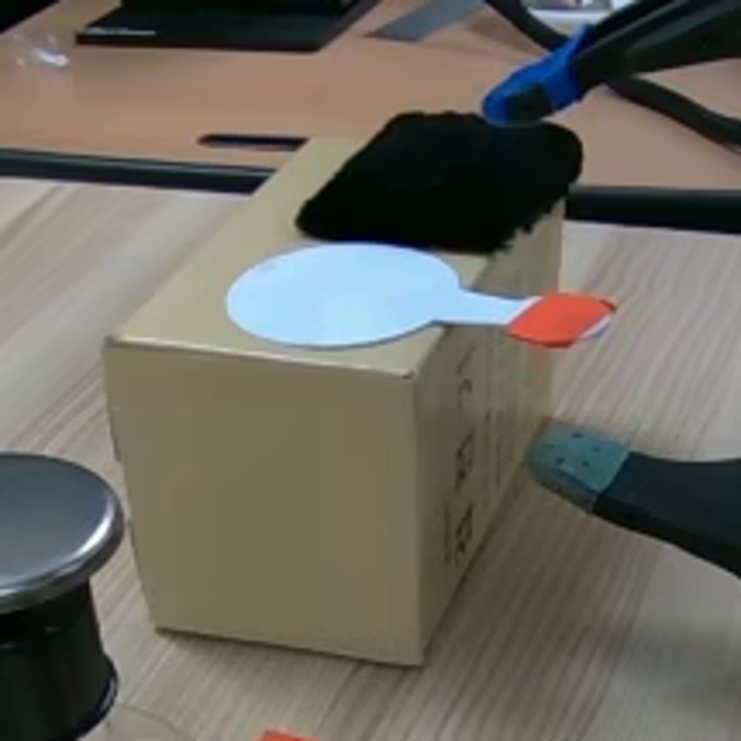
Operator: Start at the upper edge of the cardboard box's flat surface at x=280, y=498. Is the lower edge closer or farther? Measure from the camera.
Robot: farther
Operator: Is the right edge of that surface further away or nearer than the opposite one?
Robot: nearer
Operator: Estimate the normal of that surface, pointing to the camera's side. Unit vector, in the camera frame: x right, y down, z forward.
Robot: [-0.33, 0.40, -0.85]
